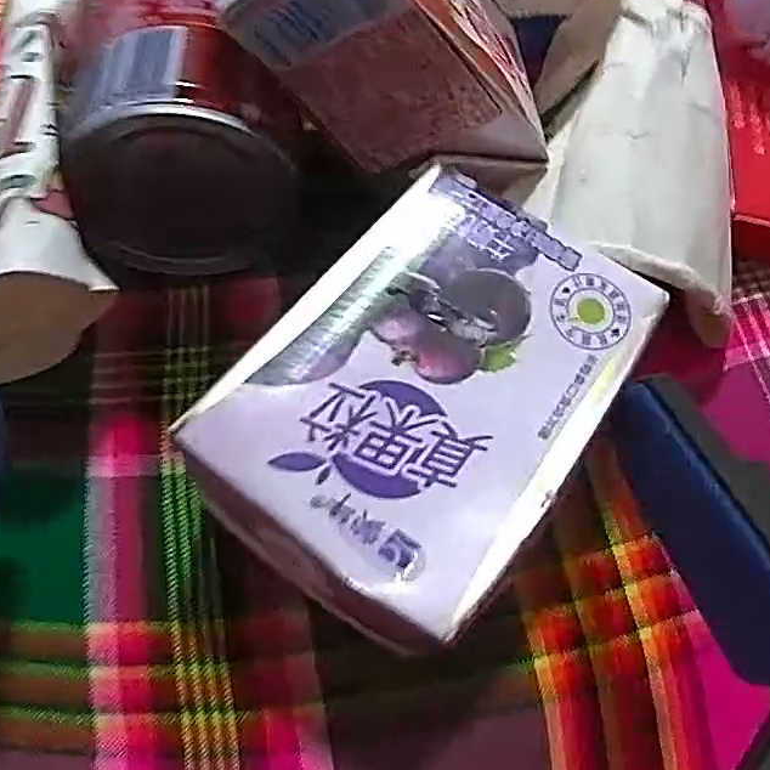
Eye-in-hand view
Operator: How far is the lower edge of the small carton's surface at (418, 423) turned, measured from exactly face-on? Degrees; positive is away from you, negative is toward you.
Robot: -22
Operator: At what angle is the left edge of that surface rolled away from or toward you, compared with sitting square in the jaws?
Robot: 0 degrees.
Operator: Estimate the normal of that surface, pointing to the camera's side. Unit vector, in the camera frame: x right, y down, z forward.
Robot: (0.09, -0.42, -0.91)
